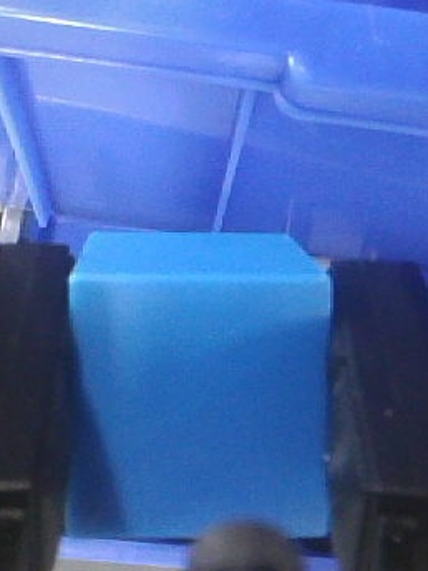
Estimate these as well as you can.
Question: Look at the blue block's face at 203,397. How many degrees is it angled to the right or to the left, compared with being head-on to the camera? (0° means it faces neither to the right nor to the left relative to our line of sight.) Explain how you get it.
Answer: Normal (right, down, forward): x=0.10, y=0.38, z=-0.92
Result: 6 degrees right

